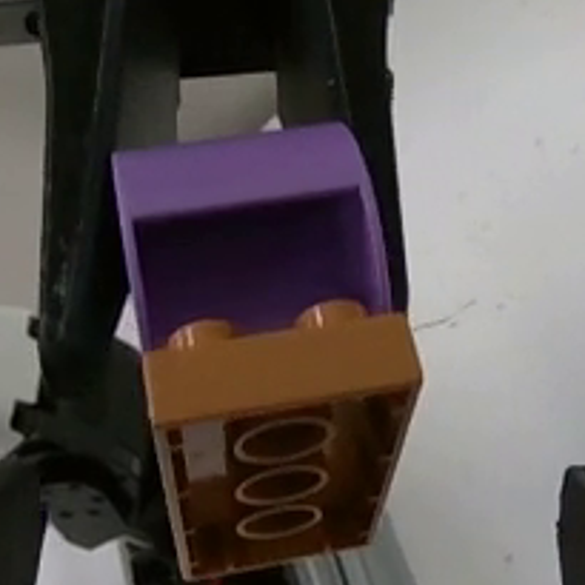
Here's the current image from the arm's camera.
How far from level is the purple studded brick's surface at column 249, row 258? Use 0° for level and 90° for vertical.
62°

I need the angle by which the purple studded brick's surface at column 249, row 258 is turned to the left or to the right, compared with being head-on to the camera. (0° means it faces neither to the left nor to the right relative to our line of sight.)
To the right by 4°

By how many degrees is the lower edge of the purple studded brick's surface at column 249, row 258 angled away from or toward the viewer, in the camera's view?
0°

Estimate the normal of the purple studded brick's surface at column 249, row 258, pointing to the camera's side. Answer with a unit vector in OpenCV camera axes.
x=0.11, y=0.03, z=-0.99

